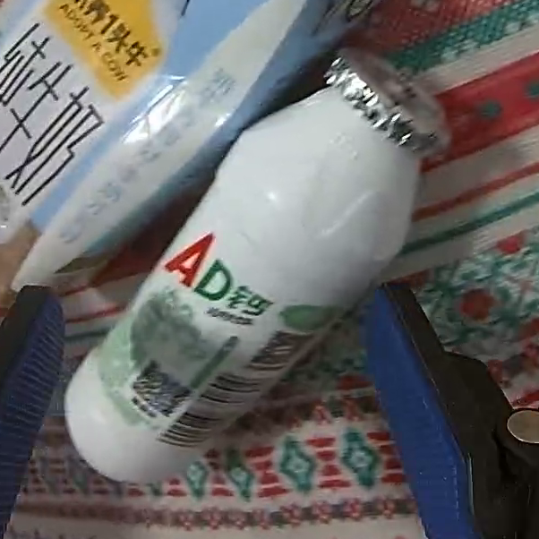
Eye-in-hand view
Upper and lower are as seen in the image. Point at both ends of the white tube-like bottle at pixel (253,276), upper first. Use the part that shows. (404,77) and (93,467)
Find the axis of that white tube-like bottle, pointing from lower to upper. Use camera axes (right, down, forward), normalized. [0.56, -0.71, -0.43]
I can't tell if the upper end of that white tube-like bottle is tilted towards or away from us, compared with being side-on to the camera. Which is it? towards
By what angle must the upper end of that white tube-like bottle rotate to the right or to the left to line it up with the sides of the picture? turn it left by 38 degrees
